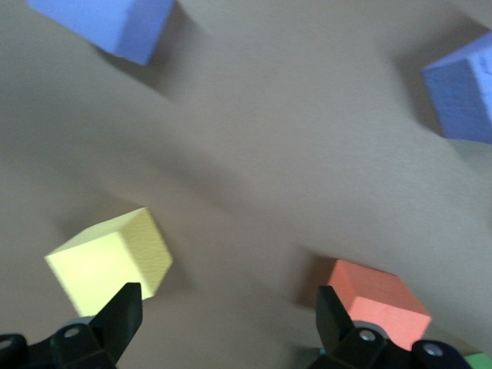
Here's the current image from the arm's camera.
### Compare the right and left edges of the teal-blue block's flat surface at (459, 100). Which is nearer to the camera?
right

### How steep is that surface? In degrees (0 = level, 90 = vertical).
89°

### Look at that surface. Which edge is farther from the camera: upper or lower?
lower

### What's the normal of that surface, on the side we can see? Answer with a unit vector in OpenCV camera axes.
x=-0.89, y=0.44, z=0.14

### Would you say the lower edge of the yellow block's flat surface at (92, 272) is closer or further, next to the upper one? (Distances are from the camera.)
further

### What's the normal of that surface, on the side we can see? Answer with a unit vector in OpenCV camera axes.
x=-0.05, y=0.23, z=-0.97

